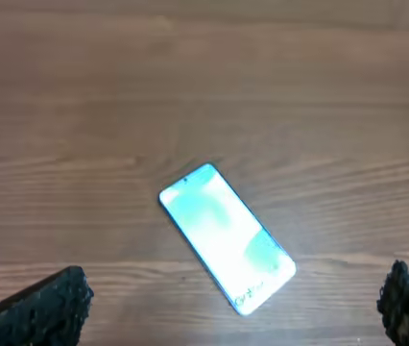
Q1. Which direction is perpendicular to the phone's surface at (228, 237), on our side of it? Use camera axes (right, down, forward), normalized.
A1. [-0.04, -0.44, -0.90]

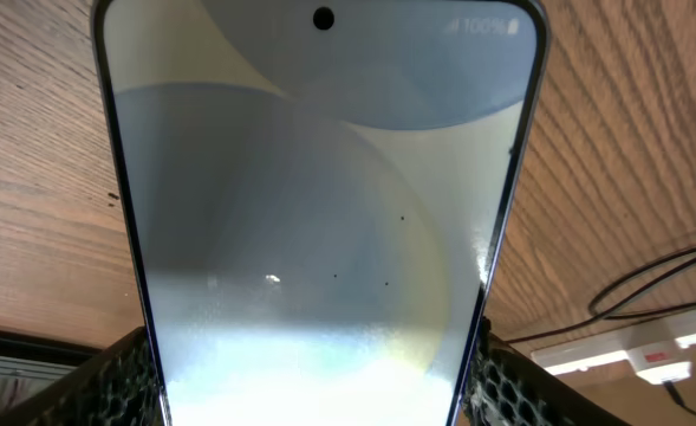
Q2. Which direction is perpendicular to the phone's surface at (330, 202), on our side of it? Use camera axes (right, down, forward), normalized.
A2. [0.06, 0.40, -0.91]

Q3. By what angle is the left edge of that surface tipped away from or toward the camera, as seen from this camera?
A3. 1 degree toward the camera

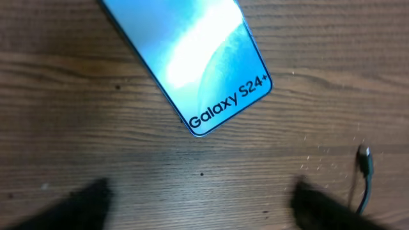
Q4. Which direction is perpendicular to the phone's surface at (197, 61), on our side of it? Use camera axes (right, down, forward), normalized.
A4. [0.19, 0.29, -0.94]

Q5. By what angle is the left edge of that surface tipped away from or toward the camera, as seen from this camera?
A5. 9 degrees toward the camera

